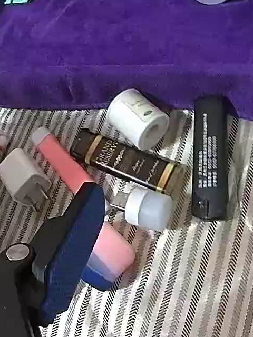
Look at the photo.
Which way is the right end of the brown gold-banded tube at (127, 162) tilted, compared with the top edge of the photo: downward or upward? downward
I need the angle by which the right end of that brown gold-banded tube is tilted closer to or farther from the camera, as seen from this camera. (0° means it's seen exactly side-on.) 27° closer to the camera
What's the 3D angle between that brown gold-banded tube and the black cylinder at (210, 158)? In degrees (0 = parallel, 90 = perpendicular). 69°
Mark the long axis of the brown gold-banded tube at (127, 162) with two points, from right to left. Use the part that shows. (184, 183) and (72, 140)
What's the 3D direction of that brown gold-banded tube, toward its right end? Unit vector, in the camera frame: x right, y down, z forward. [0.84, 0.32, -0.43]
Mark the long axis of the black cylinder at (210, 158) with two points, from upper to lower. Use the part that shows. (209, 96) and (211, 220)
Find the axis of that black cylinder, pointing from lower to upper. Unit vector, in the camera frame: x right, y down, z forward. [0.07, -0.97, 0.25]
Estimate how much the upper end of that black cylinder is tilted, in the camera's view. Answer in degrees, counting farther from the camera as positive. 17
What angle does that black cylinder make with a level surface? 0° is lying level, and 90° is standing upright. 5°
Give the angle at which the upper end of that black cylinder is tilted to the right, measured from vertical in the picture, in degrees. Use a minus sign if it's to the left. -1
